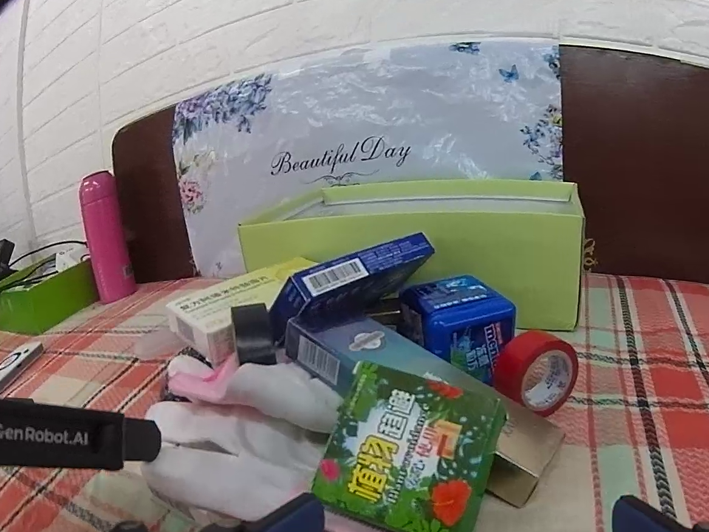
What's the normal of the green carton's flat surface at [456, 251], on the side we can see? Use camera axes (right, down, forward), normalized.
(-0.39, 0.35, -0.85)
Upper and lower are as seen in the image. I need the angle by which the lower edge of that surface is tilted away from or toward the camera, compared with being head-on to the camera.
18° away
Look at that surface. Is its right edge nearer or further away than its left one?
Nearer
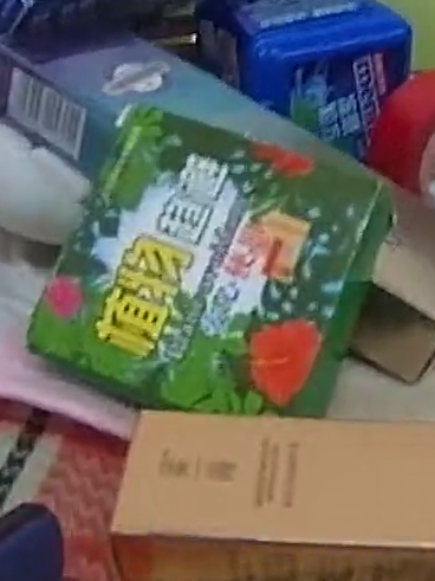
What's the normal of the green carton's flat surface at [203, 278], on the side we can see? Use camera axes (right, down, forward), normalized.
(-0.17, -0.24, -0.96)
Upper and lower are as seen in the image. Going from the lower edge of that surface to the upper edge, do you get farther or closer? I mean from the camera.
Farther
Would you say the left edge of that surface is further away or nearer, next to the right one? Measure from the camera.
Further away
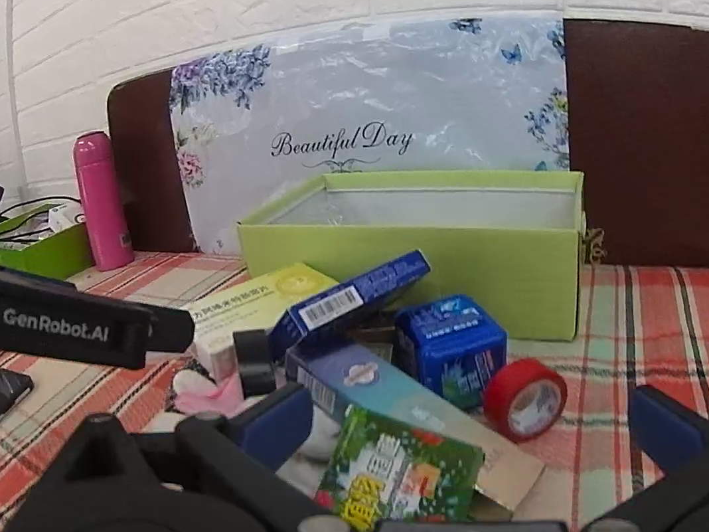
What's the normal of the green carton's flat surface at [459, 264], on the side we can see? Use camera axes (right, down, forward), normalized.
(-0.42, 0.43, -0.80)
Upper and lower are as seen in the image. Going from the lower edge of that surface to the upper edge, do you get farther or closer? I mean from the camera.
Closer
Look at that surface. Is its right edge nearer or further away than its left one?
Nearer
